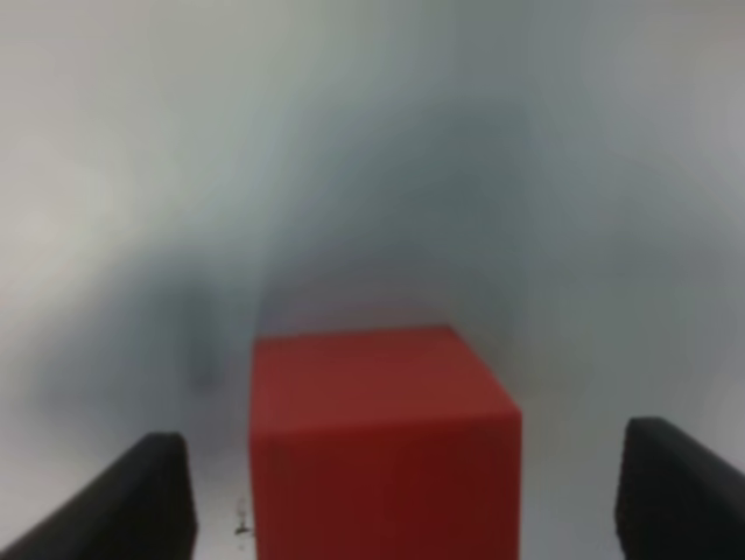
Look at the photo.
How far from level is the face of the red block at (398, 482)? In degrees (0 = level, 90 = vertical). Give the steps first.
Normal (right, down, forward): [0.12, 0.20, -0.97]
Up: [0.13, 0.21, -0.97]
Result: 1°
